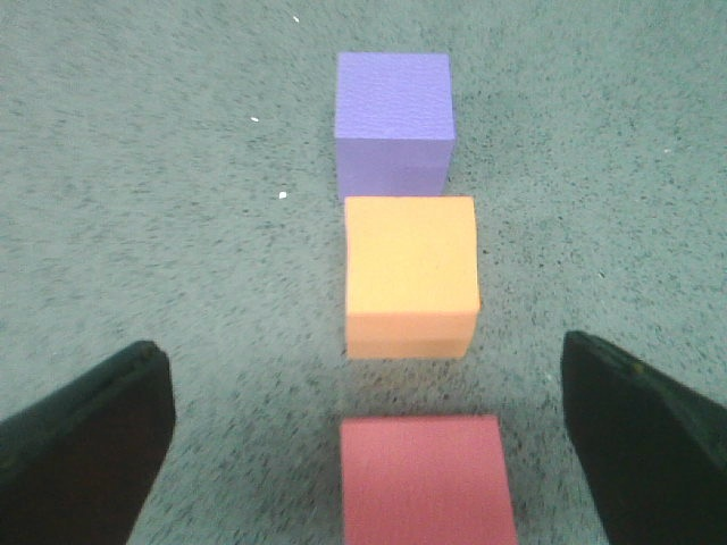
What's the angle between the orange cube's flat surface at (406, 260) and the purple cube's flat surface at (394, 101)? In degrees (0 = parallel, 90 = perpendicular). 1°
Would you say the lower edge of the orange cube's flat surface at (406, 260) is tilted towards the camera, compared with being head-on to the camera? yep
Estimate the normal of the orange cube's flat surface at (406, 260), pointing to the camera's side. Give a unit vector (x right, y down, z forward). [0.00, -0.44, -0.90]
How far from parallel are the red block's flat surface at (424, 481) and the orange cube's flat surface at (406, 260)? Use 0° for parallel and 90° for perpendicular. 0°
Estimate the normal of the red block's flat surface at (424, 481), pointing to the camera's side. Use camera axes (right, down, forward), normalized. [0.00, -0.44, -0.90]
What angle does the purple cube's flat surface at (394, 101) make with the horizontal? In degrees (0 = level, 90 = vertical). 1°
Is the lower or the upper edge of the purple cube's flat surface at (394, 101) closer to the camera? the lower edge
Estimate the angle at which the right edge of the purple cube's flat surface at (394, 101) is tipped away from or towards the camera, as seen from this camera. away from the camera by 4°
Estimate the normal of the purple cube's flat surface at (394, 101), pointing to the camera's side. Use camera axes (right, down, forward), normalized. [0.01, -0.43, -0.90]
